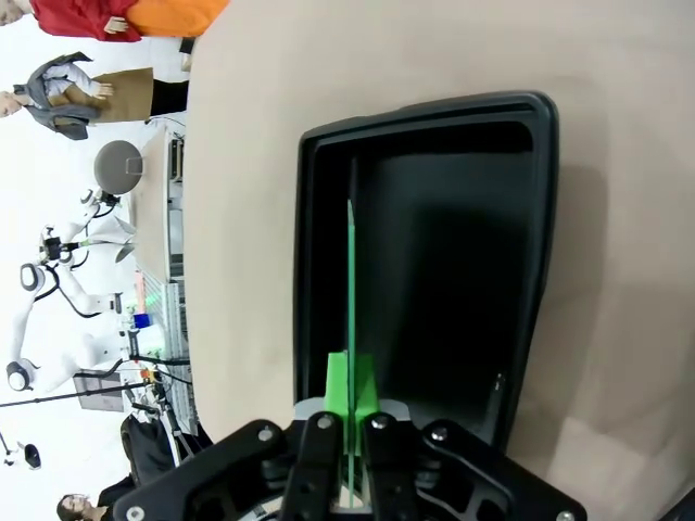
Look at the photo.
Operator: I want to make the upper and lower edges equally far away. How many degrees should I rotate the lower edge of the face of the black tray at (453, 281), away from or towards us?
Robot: turn it 7 deg towards us
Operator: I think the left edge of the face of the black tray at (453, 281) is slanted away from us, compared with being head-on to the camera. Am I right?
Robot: yes
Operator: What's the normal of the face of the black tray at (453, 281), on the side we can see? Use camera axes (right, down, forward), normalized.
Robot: [-0.80, 0.06, -0.60]
